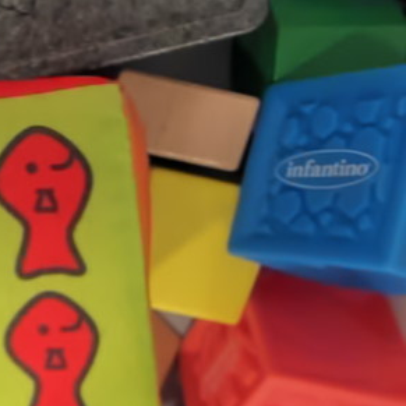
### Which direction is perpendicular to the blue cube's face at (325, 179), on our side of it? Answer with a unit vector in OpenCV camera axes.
(-0.70, -0.22, -0.68)

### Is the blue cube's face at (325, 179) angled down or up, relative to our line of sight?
up

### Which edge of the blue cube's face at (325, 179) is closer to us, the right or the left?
the right edge

